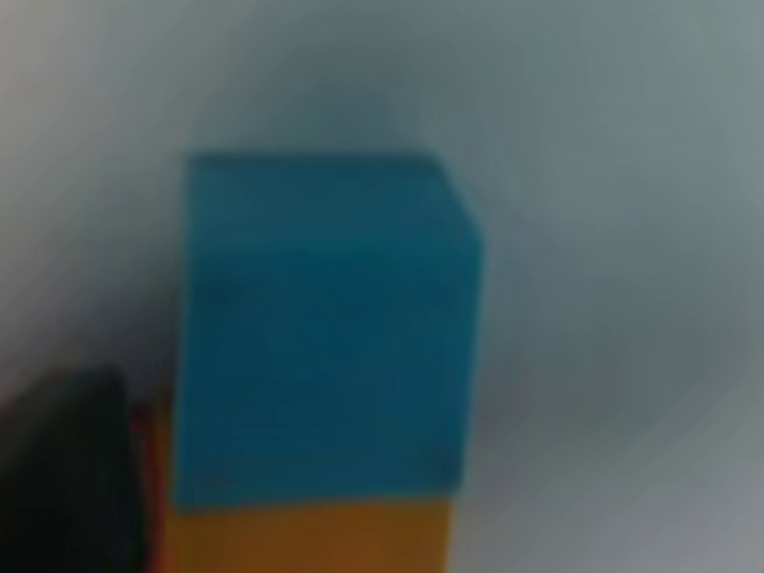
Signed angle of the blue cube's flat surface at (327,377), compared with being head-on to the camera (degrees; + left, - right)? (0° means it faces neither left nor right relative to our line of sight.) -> -11
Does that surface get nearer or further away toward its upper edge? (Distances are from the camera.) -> Nearer.
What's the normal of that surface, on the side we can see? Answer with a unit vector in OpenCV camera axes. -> x=0.22, y=0.29, z=-0.93
